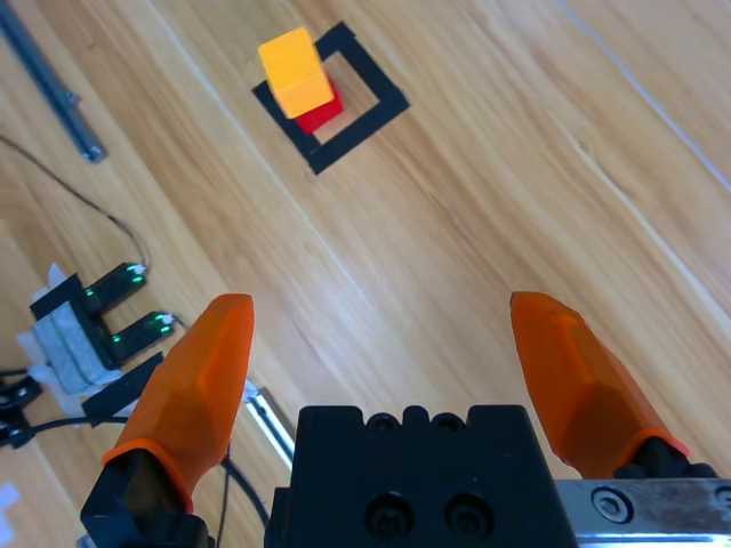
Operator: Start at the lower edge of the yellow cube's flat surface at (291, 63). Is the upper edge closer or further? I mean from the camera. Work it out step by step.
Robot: Normal (right, down, forward): [-0.12, -0.11, -0.99]
Result: further
